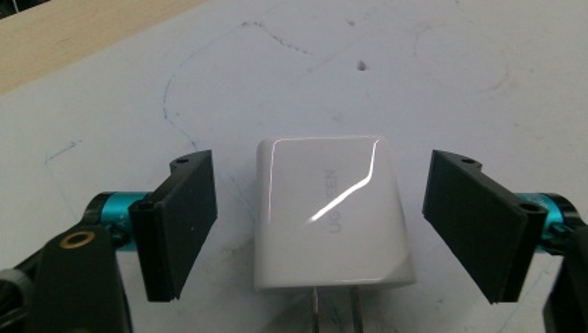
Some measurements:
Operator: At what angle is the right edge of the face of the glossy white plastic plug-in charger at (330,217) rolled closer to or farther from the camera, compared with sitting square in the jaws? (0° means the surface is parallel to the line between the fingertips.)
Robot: farther by 1 deg
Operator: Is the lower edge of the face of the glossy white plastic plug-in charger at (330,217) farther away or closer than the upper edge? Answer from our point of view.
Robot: closer
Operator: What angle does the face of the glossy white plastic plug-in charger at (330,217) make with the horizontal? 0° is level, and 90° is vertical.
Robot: 1 deg
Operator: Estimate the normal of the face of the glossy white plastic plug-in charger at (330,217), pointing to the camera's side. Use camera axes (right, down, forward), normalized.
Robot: (0.02, -0.47, -0.88)
